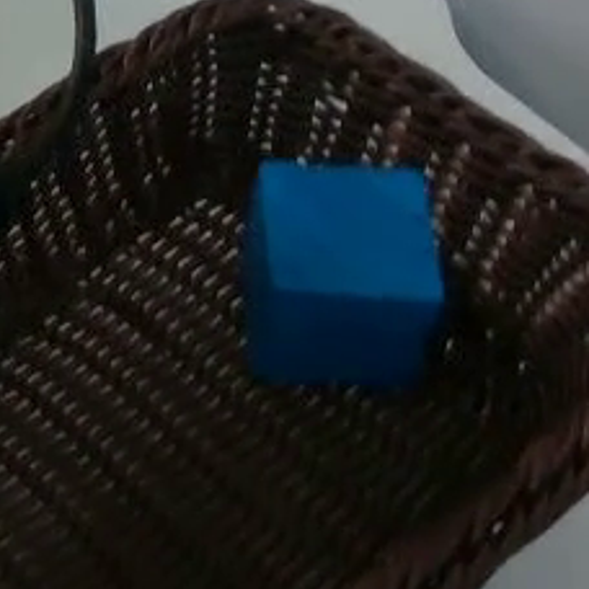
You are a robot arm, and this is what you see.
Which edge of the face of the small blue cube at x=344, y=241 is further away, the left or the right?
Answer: Right
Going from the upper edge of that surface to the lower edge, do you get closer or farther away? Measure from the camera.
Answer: Closer
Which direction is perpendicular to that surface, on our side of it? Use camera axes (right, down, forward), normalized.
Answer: (0.22, -0.51, -0.83)
